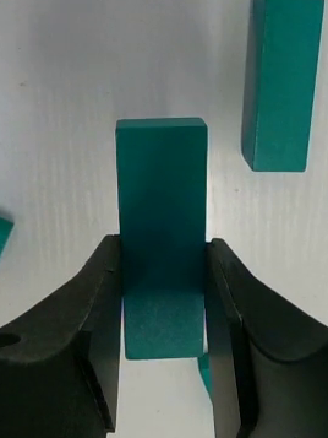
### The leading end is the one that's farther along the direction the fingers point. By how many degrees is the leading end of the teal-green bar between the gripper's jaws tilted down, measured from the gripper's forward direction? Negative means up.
-56

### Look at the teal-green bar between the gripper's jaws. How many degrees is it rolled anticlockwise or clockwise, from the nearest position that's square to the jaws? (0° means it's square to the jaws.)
Clockwise by 2 degrees.

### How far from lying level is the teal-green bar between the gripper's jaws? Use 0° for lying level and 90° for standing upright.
4 degrees.

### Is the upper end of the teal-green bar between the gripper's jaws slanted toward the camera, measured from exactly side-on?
Yep.

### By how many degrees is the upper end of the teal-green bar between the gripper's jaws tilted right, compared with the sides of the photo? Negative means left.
1

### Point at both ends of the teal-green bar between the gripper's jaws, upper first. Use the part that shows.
x=165, y=118 and x=161, y=358

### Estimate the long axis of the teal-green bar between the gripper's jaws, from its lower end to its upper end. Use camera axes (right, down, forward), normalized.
[0.02, -0.94, -0.34]

